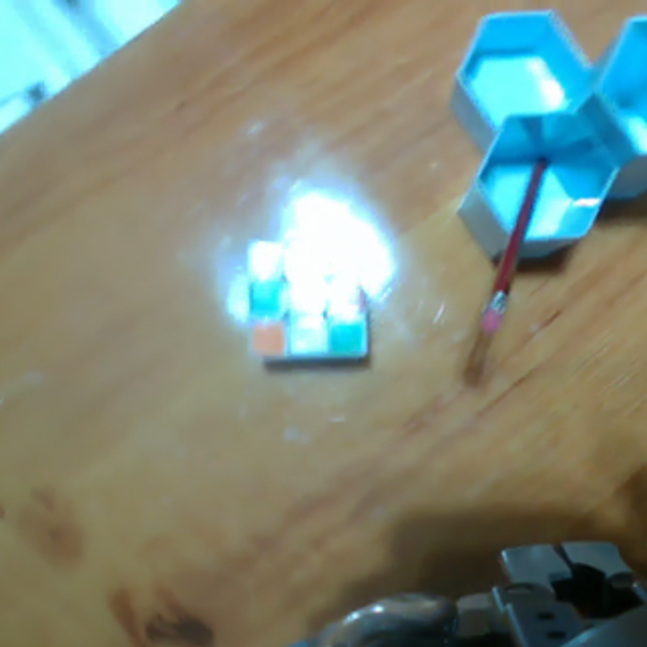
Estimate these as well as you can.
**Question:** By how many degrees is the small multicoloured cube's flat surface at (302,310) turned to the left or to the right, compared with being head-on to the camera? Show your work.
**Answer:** Normal (right, down, forward): (-0.02, -0.05, -1.00)
Result: 2° left

